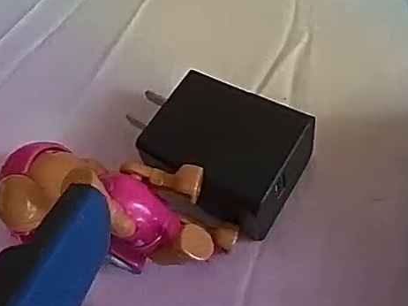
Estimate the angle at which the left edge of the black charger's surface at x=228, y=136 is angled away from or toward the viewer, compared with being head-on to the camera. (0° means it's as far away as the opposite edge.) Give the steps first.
Normal (right, down, forward): (-0.15, -0.52, -0.84)
Result: Away by 8°
